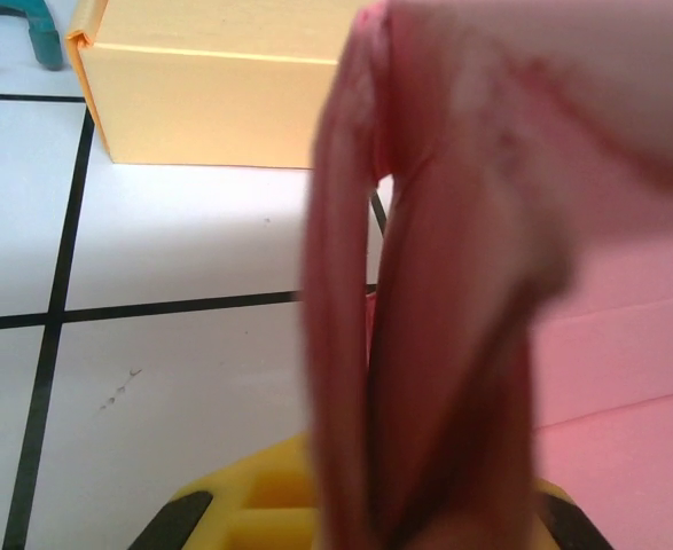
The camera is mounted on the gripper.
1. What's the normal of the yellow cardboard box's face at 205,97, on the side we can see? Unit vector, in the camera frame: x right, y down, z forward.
x=0.15, y=0.75, z=-0.65
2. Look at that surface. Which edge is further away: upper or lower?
The lower edge
